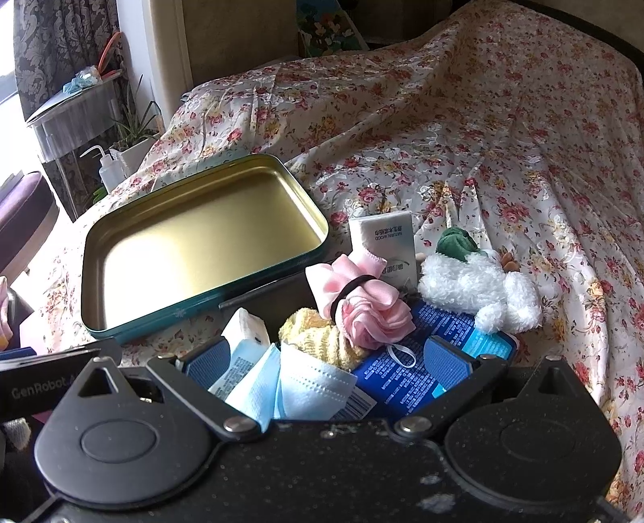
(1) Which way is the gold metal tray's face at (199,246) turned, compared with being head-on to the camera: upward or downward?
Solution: up
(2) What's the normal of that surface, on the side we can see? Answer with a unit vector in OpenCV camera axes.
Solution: x=-0.01, y=-0.62, z=-0.79
